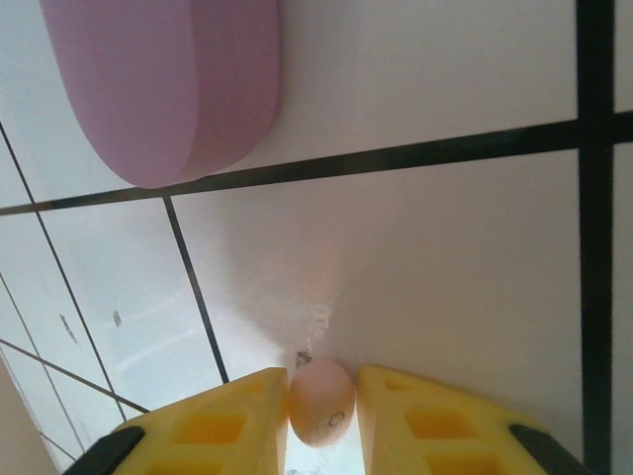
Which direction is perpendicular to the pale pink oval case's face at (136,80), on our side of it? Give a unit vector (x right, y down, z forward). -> [-0.52, 0.39, -0.76]
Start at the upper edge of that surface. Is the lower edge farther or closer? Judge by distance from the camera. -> farther
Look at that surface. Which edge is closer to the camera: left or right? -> the right edge
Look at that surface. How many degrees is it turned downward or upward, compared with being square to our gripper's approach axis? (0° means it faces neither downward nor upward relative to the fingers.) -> 0°
